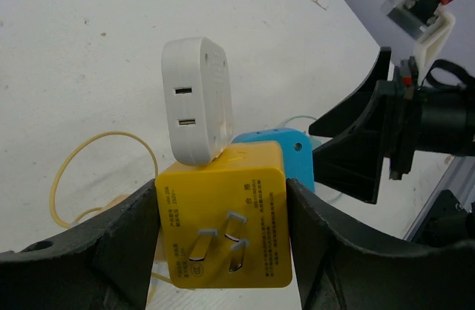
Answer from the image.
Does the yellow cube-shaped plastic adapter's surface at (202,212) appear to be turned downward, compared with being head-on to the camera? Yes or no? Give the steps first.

Normal (right, down, forward): x=-0.11, y=0.19, z=-0.98
Result: yes

